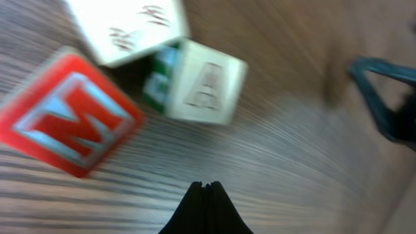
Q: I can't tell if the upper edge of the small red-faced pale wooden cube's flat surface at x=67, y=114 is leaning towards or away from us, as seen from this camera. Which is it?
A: towards
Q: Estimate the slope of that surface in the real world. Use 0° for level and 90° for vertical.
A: 4 deg
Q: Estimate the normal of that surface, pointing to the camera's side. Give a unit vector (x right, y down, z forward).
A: [0.58, 0.28, -0.77]
